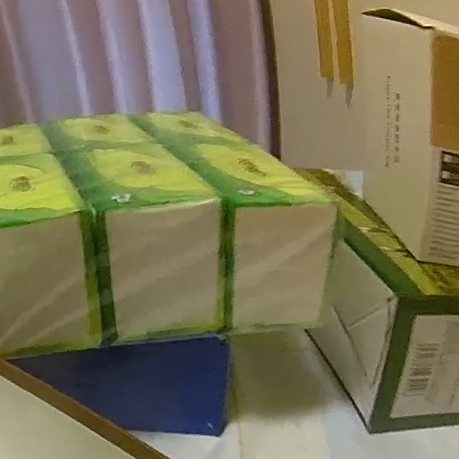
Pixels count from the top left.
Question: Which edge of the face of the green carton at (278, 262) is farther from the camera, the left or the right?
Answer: right

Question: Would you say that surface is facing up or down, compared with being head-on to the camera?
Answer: down

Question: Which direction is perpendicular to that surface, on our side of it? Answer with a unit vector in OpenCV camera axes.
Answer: (0.35, 0.38, -0.85)

